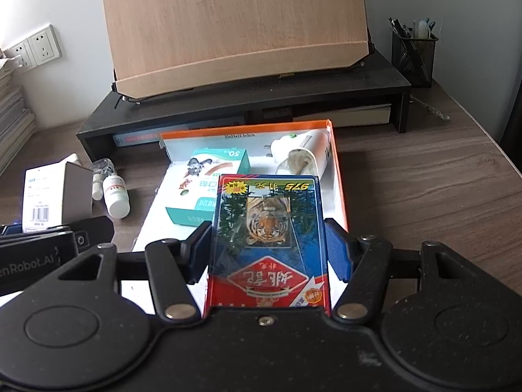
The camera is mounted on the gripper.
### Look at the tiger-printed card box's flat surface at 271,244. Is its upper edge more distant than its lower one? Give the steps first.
Normal (right, down, forward): [0.01, -0.54, -0.84]
Result: yes

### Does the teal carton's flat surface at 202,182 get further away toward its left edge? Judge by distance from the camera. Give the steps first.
Normal (right, down, forward): [-0.17, -0.67, -0.73]
Result: yes

